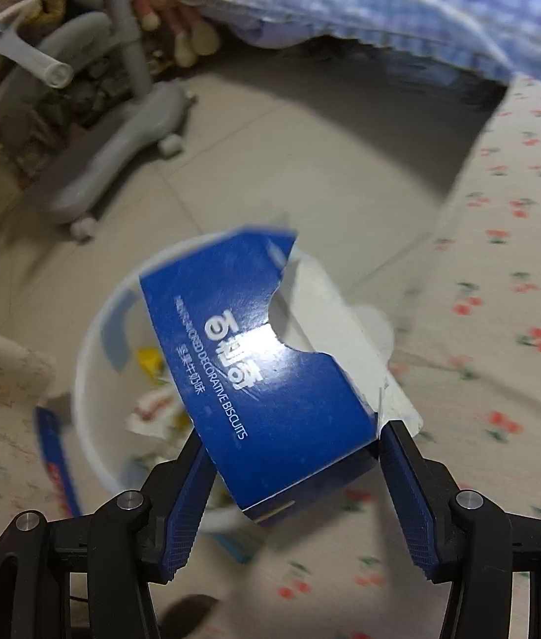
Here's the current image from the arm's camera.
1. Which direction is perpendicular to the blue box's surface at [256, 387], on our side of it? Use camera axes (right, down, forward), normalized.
(-0.03, -0.37, -0.93)
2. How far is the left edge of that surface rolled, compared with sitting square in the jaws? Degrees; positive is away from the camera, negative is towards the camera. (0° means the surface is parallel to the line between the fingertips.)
-3
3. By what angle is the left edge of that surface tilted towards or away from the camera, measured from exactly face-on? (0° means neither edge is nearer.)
4 degrees away from the camera
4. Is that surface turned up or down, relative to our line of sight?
up
